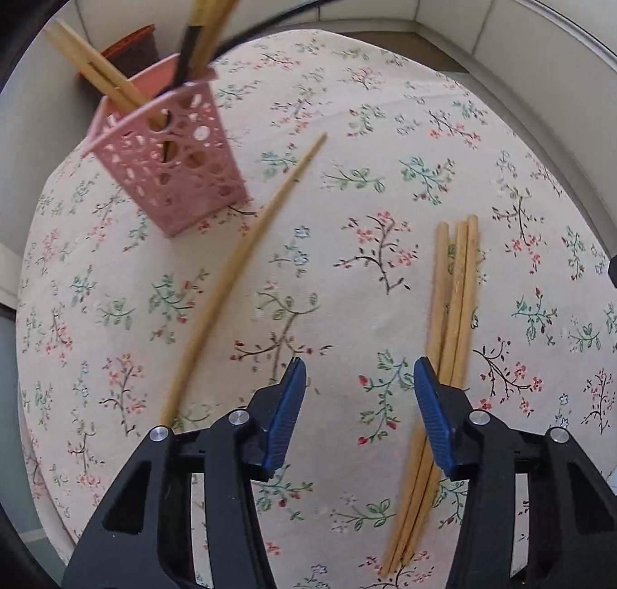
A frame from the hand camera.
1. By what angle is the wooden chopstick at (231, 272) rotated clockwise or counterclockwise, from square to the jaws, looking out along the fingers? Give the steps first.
Ends: upper (327, 133); lower (164, 425)
Axis, lower to upper (right, down, forward): [0.44, -0.87, 0.23]
Fingers: [0.17, -0.26, 0.95]
Result: CW by 27 degrees
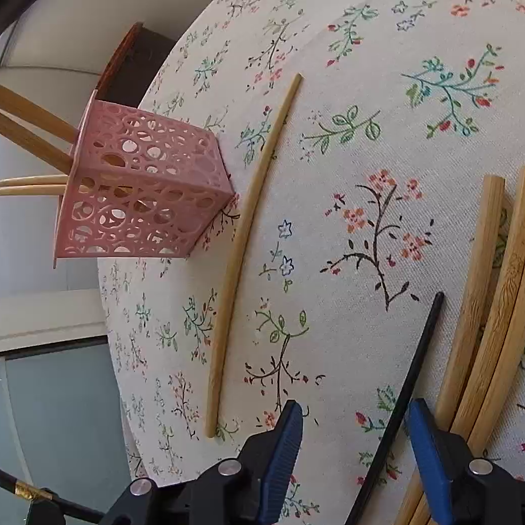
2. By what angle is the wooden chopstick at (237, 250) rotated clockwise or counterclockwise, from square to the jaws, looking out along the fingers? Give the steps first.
Ends: lower (210, 437); upper (299, 74)
Axis, upper to lower (right, down, forward): [-0.23, 0.96, 0.17]
Fingers: [0.30, -0.04, 0.95]
Result: CW by 18 degrees
